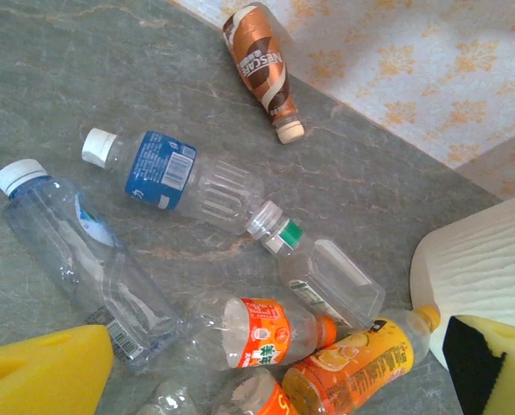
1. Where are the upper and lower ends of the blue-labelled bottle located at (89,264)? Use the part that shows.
(8,166) and (162,352)
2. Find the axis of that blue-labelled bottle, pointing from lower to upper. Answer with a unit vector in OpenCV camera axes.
(-0.64, -0.77, 0.02)
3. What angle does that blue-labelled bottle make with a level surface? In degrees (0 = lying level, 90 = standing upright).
2 degrees.
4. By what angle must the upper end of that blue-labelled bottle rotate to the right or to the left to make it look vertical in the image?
Turn it 40 degrees right.
